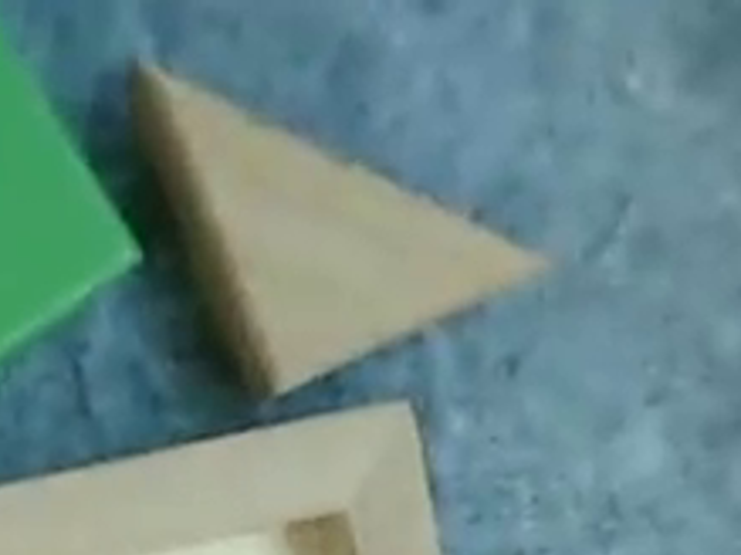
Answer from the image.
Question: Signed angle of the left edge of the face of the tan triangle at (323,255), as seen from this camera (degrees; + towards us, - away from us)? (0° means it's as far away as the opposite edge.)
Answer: 22

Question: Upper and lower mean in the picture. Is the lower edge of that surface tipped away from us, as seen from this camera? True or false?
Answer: false

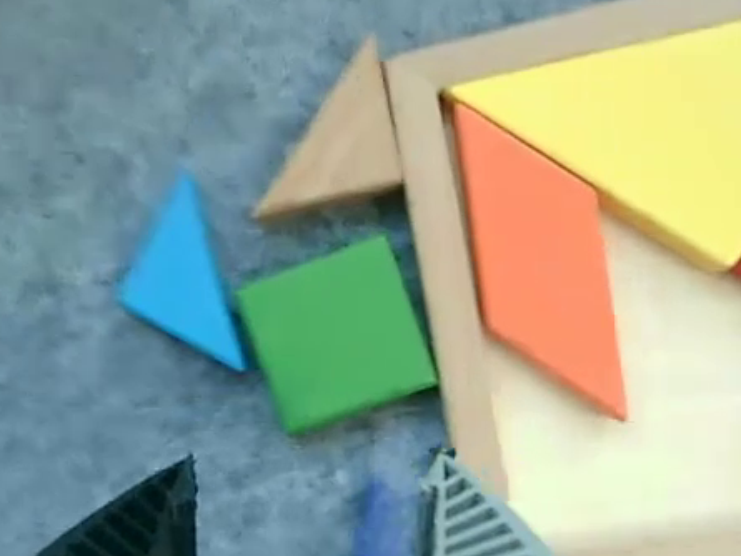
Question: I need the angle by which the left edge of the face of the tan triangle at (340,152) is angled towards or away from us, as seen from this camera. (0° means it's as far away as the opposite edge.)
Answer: away by 4 degrees

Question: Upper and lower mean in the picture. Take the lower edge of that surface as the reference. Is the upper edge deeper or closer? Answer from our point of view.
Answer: deeper

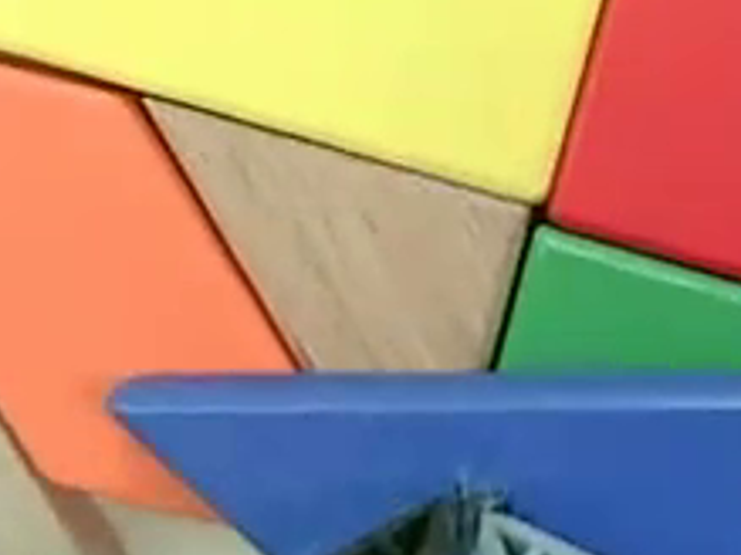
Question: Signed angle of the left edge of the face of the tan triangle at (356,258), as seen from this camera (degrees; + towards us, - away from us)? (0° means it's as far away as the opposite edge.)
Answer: -17

